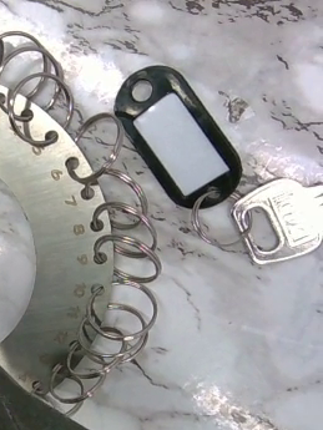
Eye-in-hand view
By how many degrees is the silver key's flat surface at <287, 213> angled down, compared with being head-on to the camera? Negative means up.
7

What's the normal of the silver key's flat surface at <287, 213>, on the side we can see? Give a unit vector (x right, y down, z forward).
(0.06, 0.12, -0.99)

